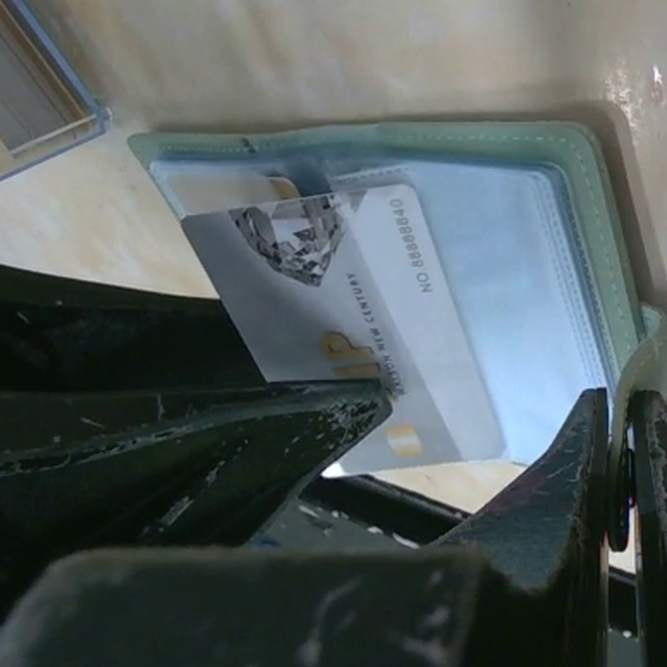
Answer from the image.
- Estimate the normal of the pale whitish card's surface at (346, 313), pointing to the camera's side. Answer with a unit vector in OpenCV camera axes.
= (-0.30, 0.58, -0.75)
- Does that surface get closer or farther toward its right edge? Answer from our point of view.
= closer
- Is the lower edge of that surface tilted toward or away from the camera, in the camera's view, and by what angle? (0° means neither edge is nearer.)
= 36° away from the camera
